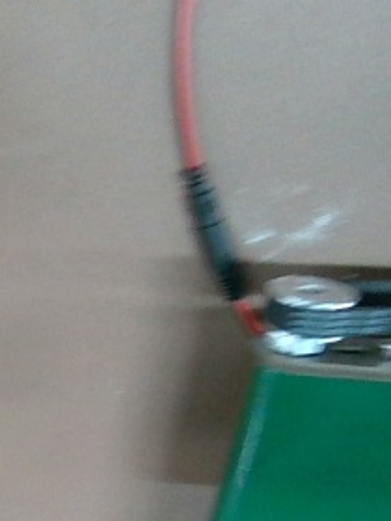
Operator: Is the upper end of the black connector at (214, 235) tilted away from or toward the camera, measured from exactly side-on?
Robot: Toward the camera.
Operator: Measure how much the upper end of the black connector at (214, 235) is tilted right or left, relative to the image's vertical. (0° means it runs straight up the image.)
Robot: 20° left.
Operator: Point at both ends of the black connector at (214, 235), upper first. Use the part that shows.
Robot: (190, 168) and (237, 299)
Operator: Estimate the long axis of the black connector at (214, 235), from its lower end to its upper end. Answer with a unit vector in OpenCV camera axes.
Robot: (-0.35, -0.87, -0.34)
